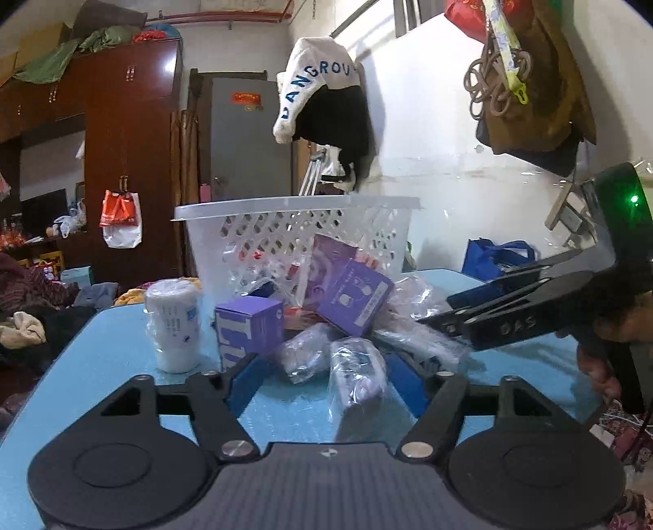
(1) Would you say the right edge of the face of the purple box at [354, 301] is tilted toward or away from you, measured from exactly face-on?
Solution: toward
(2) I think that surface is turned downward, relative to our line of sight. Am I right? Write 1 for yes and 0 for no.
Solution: 0
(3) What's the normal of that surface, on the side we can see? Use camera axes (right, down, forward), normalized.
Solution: (-0.30, -0.42, -0.85)
